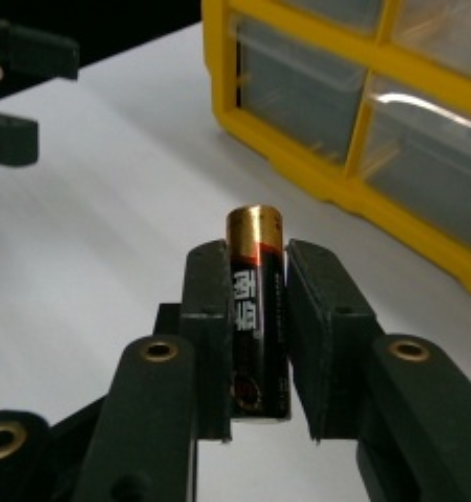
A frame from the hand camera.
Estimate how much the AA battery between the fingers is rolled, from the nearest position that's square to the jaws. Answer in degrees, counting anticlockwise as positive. 1
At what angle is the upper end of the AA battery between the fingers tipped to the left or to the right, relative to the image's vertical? 3° left
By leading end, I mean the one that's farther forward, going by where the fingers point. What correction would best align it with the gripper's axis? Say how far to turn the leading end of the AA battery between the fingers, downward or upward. turn it 46° down
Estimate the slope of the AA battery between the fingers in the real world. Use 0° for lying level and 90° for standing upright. 15°
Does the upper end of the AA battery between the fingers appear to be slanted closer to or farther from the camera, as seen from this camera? farther
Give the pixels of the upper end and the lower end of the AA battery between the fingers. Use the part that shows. (253,205) and (263,419)
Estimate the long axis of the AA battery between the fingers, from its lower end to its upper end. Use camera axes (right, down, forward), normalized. (-0.02, -0.90, 0.43)
